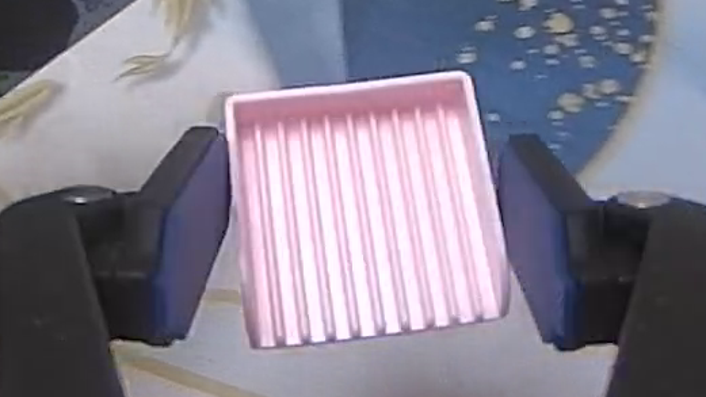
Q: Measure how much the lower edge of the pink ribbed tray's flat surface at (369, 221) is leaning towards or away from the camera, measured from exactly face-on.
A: 18 degrees towards
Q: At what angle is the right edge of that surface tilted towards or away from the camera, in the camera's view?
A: 2 degrees away
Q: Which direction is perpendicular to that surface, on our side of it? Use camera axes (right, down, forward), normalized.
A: (0.01, -0.33, -0.94)
